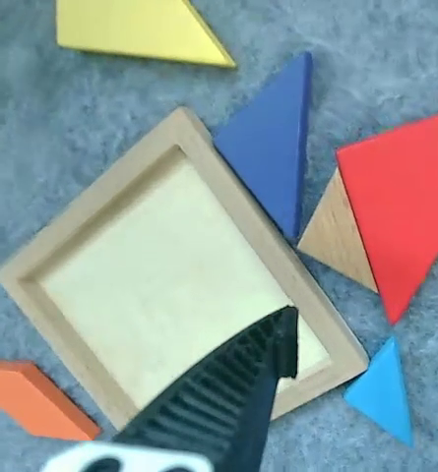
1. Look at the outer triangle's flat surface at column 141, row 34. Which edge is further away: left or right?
Left.
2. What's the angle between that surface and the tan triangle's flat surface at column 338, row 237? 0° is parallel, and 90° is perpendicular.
2 degrees.
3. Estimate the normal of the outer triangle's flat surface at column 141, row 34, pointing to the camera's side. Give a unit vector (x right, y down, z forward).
(-0.44, 0.23, -0.87)
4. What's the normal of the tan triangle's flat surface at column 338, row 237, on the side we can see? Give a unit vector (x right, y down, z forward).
(-0.45, 0.26, -0.85)
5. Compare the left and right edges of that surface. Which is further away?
Left.
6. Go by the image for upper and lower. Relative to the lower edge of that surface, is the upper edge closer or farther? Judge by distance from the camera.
Closer.
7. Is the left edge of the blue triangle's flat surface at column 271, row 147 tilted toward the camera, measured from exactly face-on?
No.
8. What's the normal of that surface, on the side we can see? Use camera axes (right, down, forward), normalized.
(-0.43, 0.25, -0.87)
